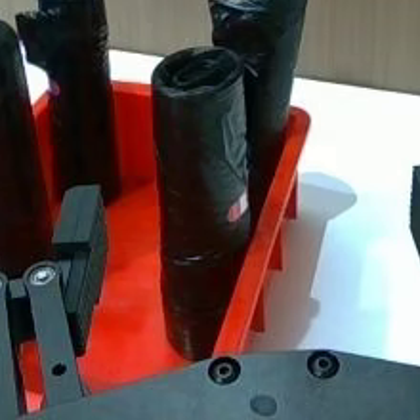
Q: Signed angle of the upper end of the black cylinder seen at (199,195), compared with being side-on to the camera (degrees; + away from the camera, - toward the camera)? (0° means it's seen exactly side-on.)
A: -40
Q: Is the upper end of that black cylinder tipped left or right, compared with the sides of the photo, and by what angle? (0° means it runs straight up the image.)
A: 1 deg right
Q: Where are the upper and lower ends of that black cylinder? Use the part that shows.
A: (201,48) and (197,359)
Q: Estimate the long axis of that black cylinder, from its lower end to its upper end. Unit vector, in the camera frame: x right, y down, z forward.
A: (0.01, -0.77, -0.64)
